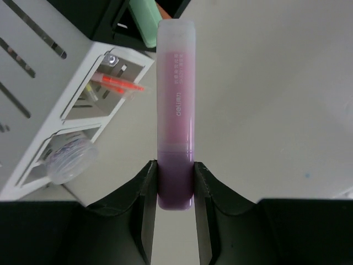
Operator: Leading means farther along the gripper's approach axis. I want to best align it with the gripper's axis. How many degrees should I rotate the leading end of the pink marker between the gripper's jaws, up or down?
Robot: Turn it down by 45°.
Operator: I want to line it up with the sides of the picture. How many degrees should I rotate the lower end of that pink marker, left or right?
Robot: Turn it right by 1°.
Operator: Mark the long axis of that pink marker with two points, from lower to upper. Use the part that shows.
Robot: column 174, row 209 and column 176, row 19
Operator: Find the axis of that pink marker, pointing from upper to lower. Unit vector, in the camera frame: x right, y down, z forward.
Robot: x=-0.01, y=1.00, z=0.07
